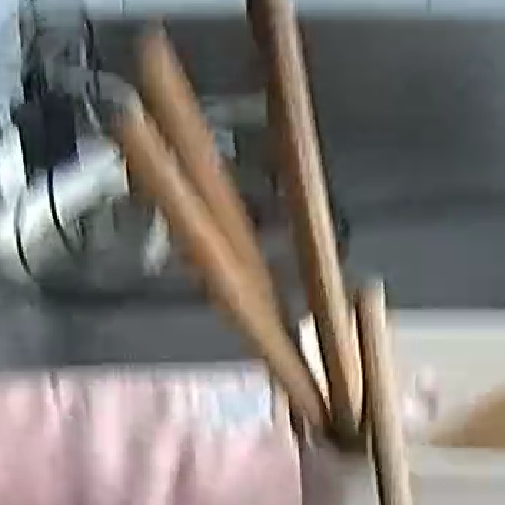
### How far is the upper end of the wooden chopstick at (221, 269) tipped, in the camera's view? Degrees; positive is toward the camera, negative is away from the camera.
36

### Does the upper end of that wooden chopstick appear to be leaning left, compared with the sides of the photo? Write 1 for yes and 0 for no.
1

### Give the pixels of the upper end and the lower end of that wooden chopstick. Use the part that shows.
(115, 107) and (330, 428)

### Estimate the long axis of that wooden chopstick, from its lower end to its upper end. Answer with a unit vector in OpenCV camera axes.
(-0.44, -0.69, -0.57)

